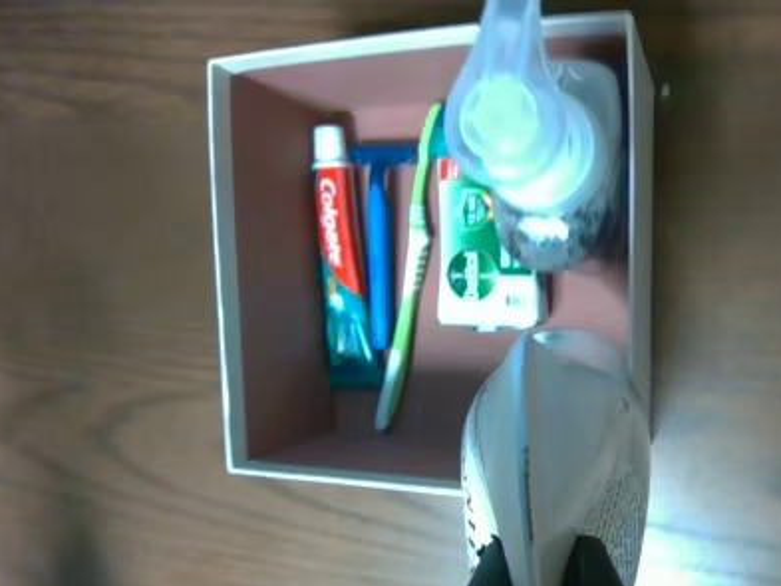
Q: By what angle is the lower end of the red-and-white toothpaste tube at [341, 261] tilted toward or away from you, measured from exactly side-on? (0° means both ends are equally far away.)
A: 2° away
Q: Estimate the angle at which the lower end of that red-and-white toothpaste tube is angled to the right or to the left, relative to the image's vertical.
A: 5° right
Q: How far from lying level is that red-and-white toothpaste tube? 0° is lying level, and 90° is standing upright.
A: 5°
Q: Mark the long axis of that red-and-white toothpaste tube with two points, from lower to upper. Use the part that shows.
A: [353, 389] and [328, 126]
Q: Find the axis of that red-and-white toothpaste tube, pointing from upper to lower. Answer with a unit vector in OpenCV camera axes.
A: (0.07, 0.99, 0.08)
